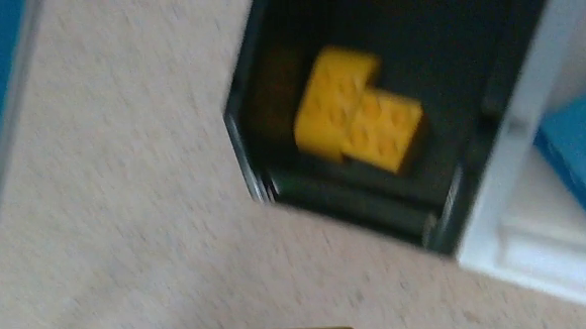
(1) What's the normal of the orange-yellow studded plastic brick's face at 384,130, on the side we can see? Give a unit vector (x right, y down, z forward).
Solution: (-0.41, -0.16, -0.90)
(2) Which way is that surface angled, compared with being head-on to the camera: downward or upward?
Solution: Up.
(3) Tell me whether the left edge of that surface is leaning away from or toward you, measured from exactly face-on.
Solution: Away.
